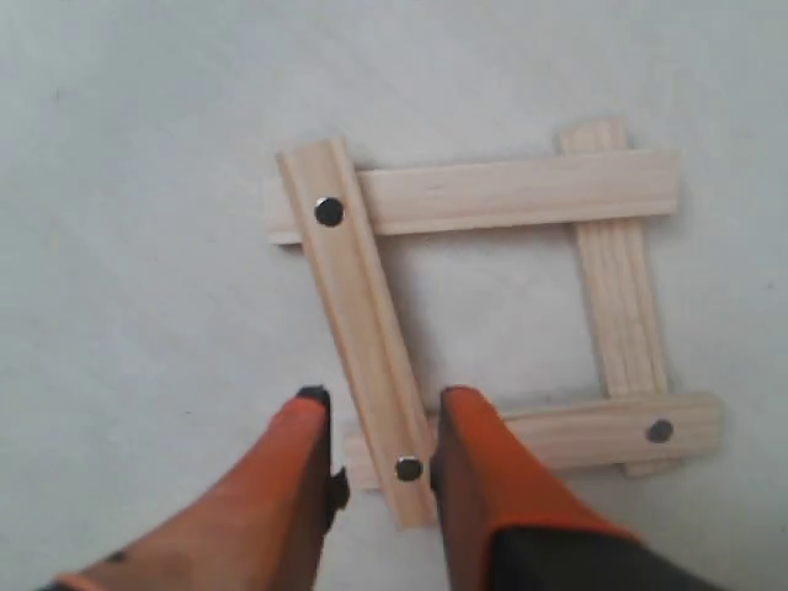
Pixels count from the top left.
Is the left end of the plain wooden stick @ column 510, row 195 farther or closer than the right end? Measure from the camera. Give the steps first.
Ends: left column 360, row 208; right column 678, row 181
Axis, right to left (right, down, forward): (-0.99, 0.10, -0.09)
Result: Closer.
